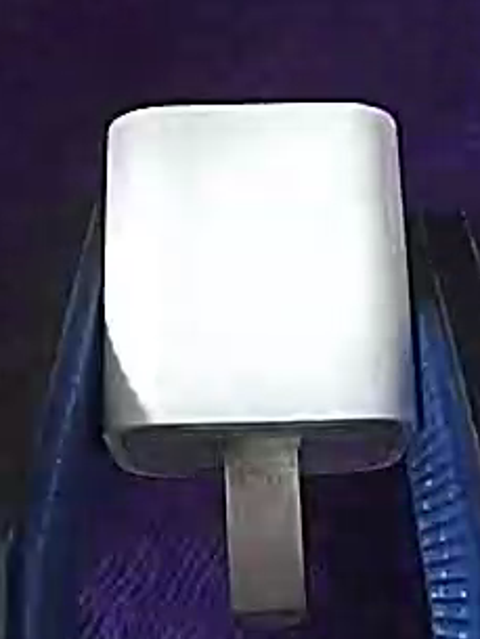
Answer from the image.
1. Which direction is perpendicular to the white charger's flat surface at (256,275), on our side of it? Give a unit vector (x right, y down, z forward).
[-0.03, -0.26, -0.96]
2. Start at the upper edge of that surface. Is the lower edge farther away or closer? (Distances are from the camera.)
Closer.
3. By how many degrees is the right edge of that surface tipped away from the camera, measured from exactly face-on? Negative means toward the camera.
-1
